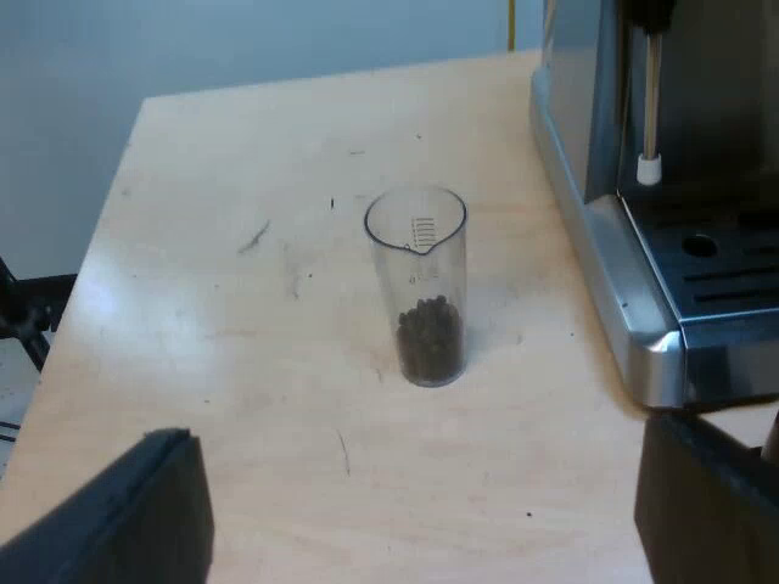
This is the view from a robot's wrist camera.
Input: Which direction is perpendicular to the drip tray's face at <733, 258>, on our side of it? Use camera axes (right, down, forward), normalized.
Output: [-0.11, -0.72, -0.69]
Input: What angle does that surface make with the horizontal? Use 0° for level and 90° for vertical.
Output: 1 deg
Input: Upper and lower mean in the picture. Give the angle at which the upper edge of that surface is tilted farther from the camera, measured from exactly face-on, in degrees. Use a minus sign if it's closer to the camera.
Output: 49
